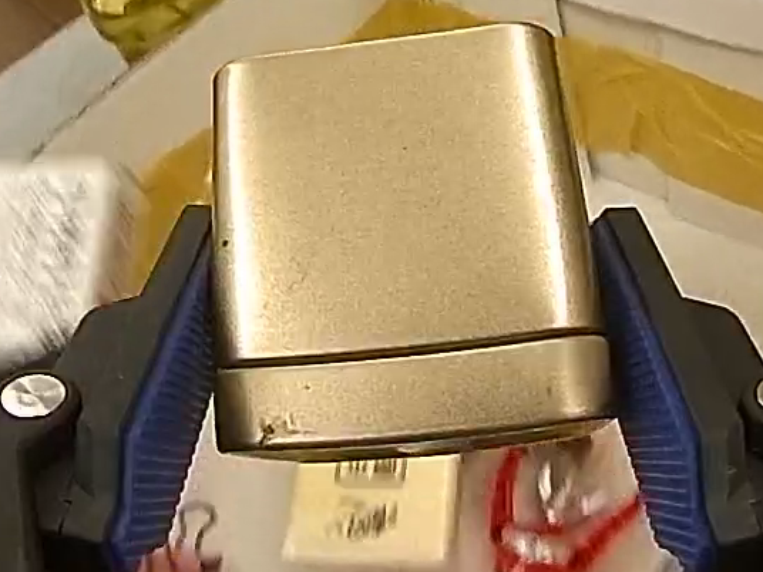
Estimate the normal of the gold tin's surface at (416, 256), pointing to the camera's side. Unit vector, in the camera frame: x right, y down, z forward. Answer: (-0.14, -0.21, -0.97)
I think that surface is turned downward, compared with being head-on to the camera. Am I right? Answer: No
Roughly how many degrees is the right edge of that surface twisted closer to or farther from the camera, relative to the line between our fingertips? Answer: Closer to the camera by 7°
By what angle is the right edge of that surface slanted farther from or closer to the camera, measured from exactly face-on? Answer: Closer to the camera by 6°
